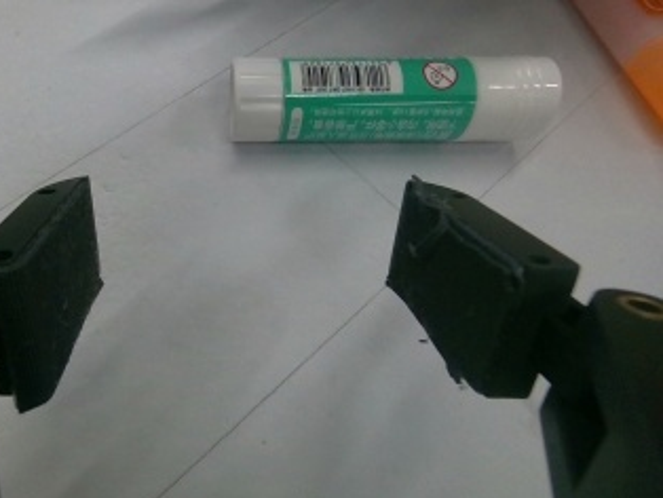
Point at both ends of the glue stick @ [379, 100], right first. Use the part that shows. [559, 100] and [231, 100]
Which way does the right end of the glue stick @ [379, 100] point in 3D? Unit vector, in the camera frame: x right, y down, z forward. [0.96, -0.01, 0.27]
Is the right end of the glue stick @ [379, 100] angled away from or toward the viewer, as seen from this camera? Away
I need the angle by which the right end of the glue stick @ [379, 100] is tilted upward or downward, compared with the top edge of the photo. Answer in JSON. {"direction": "none", "degrees": 0}
